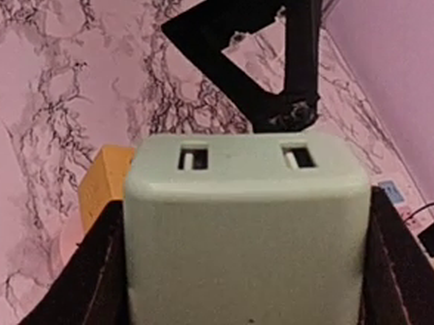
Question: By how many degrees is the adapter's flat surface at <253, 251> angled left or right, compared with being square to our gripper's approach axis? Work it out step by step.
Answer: Normal (right, down, forward): x=0.03, y=0.36, z=-0.93
Fingers: x=0.01, y=-0.74, z=0.67
Result: 3° right

